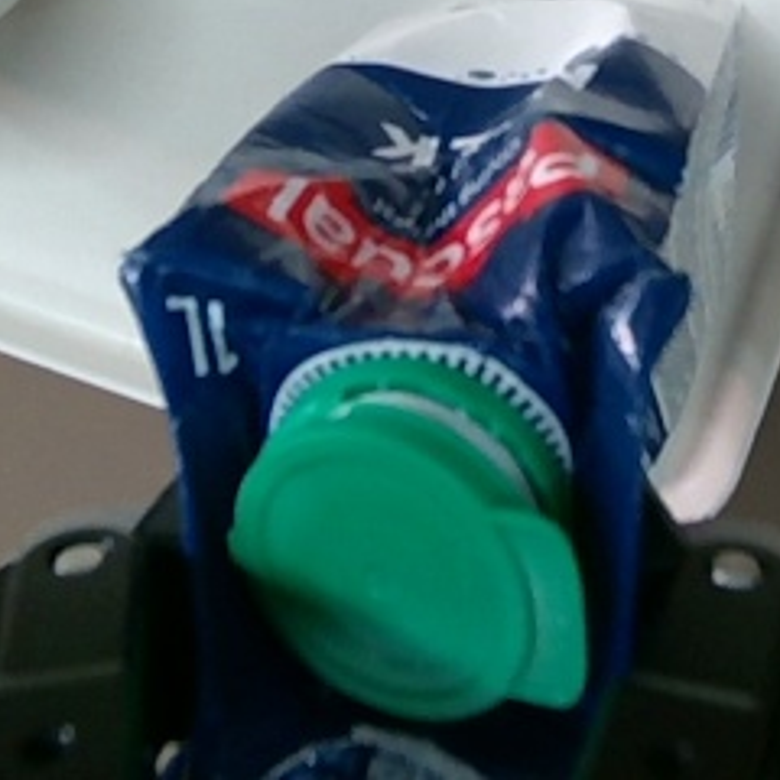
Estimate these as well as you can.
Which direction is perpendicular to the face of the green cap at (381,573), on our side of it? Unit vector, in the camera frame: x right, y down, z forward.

x=-0.32, y=0.47, z=-0.82

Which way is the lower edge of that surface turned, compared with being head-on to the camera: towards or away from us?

away

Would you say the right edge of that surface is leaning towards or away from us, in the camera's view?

towards

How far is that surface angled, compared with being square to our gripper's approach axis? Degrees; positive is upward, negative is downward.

-6

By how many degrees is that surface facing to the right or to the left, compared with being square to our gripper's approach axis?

left by 14 degrees

